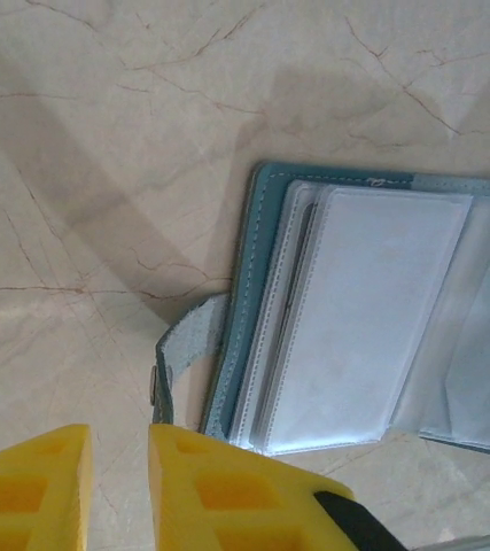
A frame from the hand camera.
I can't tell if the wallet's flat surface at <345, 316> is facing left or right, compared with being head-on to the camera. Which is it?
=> Right.
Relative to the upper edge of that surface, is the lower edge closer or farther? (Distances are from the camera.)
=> Farther.
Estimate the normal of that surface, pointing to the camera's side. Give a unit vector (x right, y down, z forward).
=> x=0.47, y=0.35, z=-0.81
